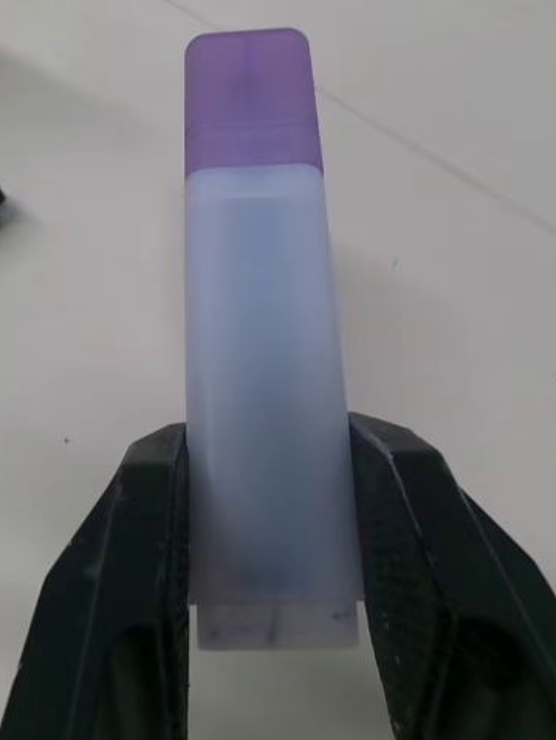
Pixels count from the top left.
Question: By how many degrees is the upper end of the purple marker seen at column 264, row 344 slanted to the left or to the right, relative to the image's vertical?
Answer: Left by 3 degrees

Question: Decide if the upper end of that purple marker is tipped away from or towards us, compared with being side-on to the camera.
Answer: Away

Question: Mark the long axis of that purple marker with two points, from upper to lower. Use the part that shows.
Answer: column 247, row 31 and column 279, row 647

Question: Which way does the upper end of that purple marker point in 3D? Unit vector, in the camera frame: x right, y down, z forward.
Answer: [-0.06, -0.95, 0.31]

